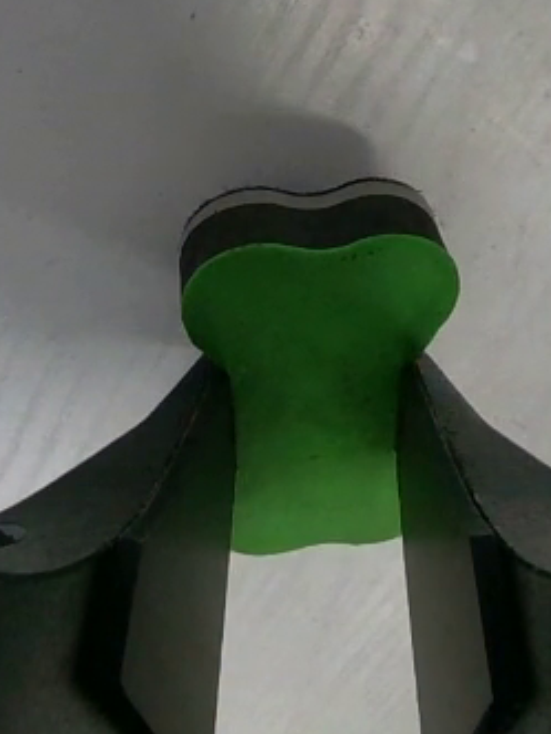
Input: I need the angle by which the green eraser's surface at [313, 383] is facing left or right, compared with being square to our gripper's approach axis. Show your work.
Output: Normal (right, down, forward): x=0.05, y=0.67, z=-0.74
Fingers: x=0.04, y=-0.84, z=0.54
Result: right by 6 degrees
